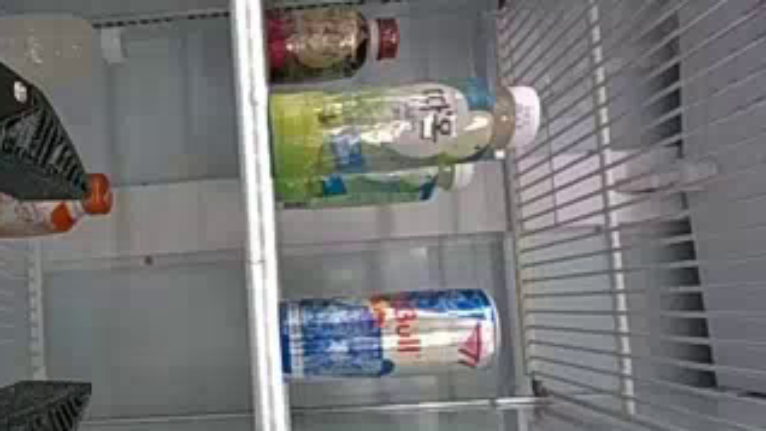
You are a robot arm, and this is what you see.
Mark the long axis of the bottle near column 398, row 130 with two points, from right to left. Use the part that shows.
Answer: column 540, row 116 and column 272, row 142
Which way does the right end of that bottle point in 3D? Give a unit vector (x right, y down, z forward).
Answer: (0.98, -0.08, 0.19)
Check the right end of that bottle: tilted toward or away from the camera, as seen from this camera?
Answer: Away.
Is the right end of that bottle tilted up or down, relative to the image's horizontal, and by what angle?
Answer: 5 degrees up.
